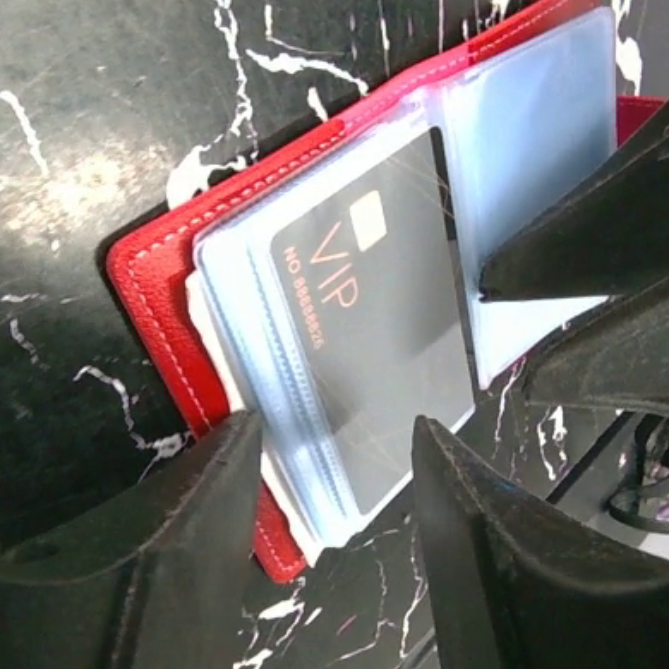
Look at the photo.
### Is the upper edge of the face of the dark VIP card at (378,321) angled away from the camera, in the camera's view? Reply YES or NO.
NO

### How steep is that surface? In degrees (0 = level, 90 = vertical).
2°.

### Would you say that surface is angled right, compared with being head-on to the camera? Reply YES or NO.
YES

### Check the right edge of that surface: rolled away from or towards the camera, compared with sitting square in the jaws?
Away.

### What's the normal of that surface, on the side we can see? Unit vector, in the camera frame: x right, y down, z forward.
[0.68, 0.27, -0.69]

